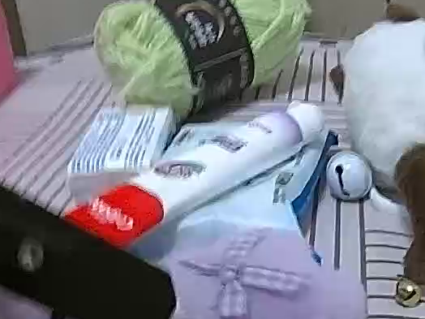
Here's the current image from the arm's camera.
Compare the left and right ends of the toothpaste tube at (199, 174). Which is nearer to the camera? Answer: Left.
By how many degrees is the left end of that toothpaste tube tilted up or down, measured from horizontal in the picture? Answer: Down by 27°.
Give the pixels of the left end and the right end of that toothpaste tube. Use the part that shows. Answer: (77, 238) and (322, 113)
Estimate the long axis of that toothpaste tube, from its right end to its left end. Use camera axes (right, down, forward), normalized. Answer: (-0.75, 0.37, -0.55)
